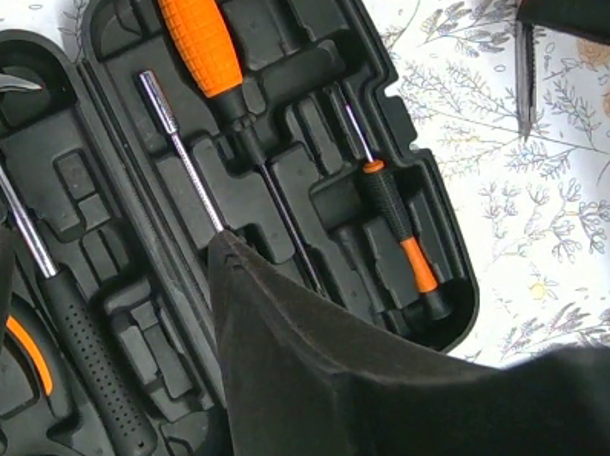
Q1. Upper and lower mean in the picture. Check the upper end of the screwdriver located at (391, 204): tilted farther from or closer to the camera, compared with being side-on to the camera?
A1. closer to the camera

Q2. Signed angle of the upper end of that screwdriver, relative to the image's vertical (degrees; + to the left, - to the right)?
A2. 25

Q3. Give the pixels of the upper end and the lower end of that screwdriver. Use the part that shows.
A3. (342, 99) and (442, 318)

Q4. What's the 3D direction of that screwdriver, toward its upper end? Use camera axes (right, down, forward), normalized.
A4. x=-0.39, y=-0.89, z=-0.25

